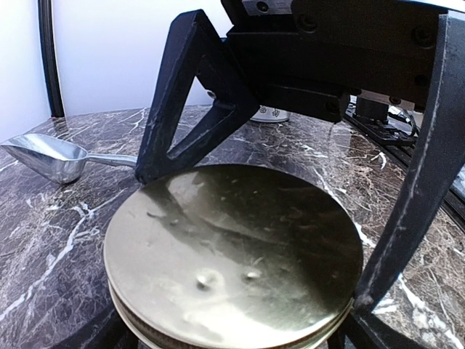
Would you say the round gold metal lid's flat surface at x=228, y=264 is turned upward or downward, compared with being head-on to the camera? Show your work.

Normal (right, down, forward): x=0.01, y=-0.83, z=-0.55
Result: Upward.

